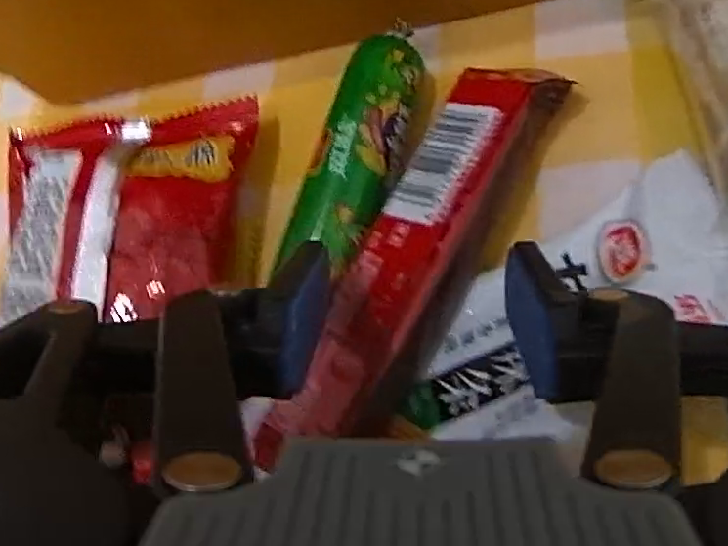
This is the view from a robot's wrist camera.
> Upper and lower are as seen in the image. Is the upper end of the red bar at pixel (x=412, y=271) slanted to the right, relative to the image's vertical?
yes
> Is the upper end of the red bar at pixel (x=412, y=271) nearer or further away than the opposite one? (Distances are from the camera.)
further away
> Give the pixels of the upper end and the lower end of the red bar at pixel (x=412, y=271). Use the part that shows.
(x=525, y=56) and (x=294, y=480)
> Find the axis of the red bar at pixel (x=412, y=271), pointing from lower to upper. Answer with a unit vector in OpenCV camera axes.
[0.48, -0.85, 0.22]
